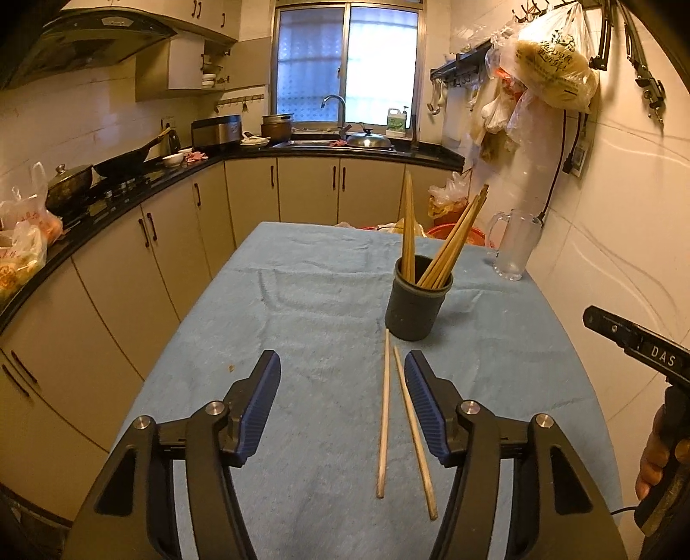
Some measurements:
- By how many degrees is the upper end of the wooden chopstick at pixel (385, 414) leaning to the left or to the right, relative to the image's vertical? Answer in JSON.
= {"direction": "right", "degrees": 3}
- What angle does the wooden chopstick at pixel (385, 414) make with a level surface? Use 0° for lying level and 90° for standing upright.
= 0 degrees.
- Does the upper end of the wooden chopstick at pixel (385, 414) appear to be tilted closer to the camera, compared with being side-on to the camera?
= No.
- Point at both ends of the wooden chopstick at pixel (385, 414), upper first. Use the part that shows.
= (387, 328) and (379, 498)
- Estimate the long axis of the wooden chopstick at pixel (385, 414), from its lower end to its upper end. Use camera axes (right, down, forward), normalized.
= (0.12, -0.58, 0.80)
